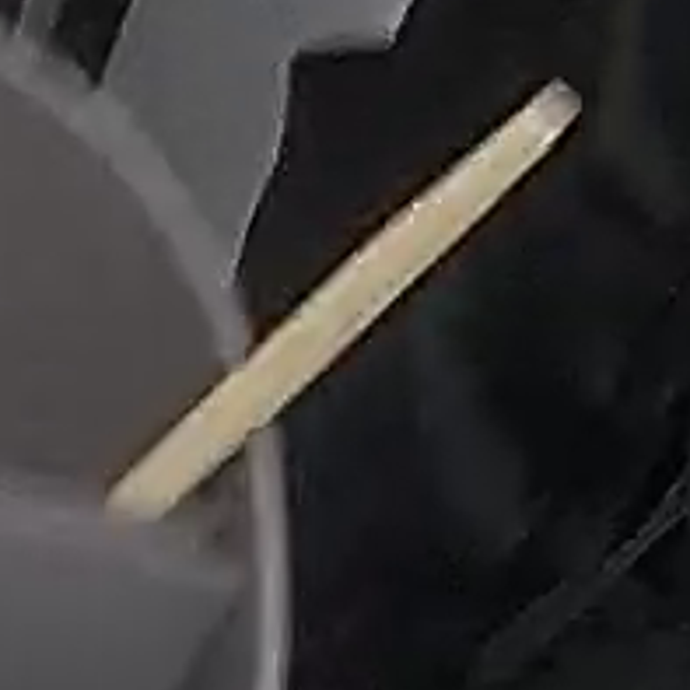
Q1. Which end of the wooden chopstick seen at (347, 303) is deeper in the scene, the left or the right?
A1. Left

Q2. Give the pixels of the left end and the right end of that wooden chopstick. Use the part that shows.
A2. (120, 516) and (573, 93)

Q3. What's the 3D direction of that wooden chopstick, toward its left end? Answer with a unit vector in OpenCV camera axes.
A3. (-0.72, 0.67, 0.19)

